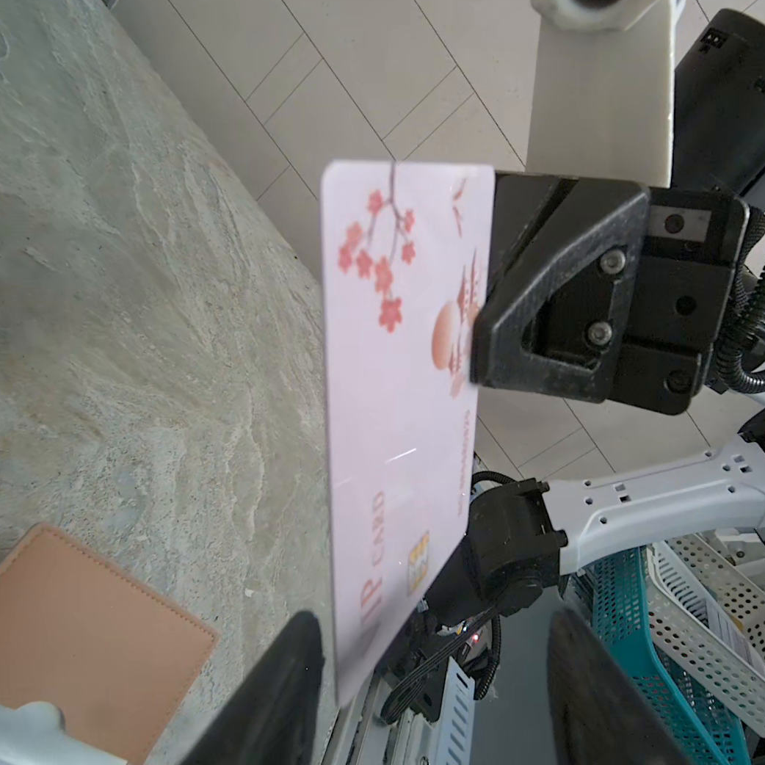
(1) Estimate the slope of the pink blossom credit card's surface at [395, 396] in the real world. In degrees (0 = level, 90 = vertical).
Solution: 45°
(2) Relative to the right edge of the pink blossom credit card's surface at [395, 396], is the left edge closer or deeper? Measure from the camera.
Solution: closer
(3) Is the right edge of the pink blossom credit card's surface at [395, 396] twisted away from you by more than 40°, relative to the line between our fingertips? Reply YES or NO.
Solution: YES
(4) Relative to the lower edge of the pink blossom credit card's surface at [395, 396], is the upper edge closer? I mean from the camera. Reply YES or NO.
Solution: YES
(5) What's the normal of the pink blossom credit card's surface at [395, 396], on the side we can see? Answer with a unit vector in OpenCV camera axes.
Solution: x=0.81, y=0.24, z=-0.53
